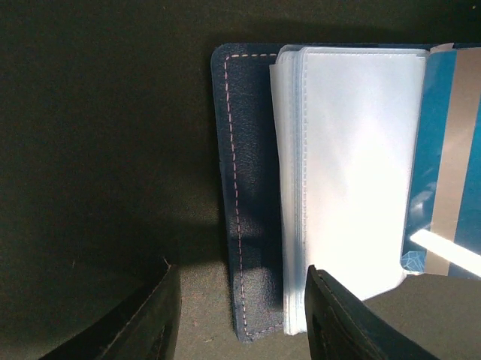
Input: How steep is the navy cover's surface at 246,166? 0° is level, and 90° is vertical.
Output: 2°
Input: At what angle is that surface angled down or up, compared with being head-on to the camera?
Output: Down by 11°
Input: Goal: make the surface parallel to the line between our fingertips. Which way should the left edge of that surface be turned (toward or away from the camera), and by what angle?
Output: Turn it away from the camera by 21°
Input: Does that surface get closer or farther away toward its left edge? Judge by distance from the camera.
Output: Closer
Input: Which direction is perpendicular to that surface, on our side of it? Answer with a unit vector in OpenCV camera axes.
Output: x=0.34, y=0.23, z=-0.91
